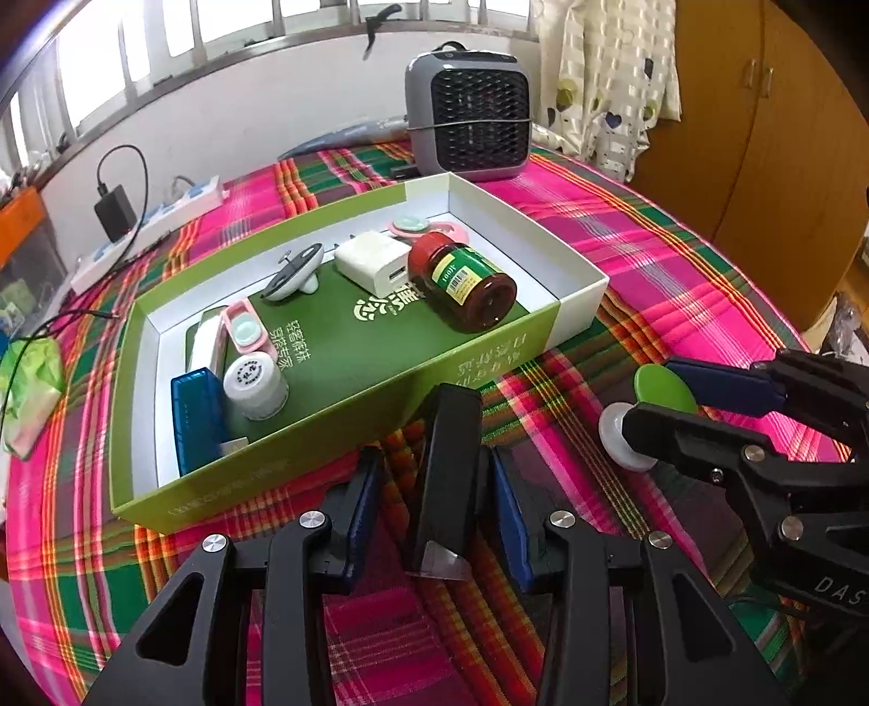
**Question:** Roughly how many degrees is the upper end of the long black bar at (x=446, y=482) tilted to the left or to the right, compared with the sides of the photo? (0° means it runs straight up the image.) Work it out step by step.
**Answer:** Ends: upper (x=456, y=385); lower (x=433, y=579)
Result: right by 7 deg

